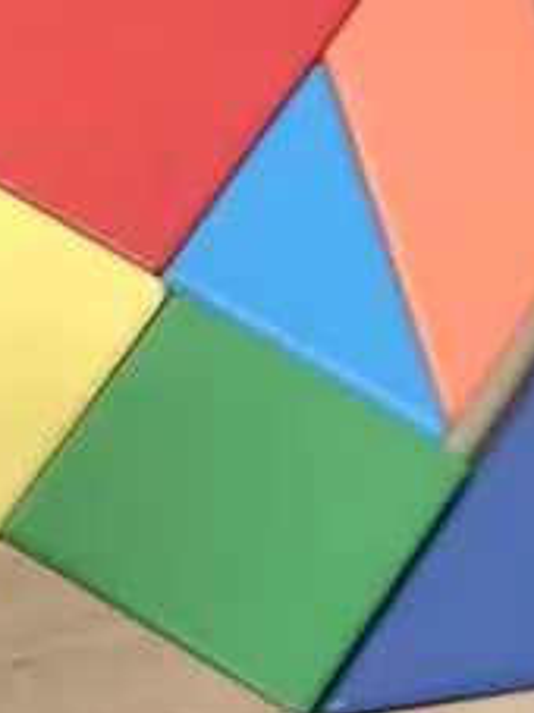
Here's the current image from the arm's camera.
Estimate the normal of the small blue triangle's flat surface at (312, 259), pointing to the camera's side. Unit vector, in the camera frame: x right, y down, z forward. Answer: x=0.34, y=-0.45, z=-0.82
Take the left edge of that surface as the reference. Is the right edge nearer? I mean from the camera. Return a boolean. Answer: False
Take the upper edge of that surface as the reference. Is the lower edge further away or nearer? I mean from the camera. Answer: Nearer.
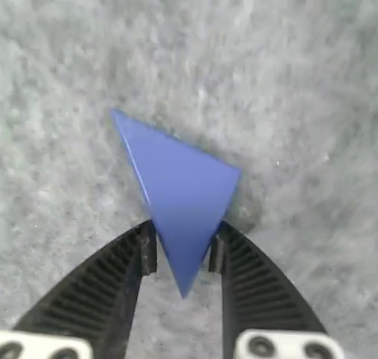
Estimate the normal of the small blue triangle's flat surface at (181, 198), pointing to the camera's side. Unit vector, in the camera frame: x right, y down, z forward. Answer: x=0.16, y=0.20, z=-0.97
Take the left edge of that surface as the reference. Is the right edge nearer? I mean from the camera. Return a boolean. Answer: False
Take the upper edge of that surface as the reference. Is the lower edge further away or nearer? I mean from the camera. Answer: Further away.
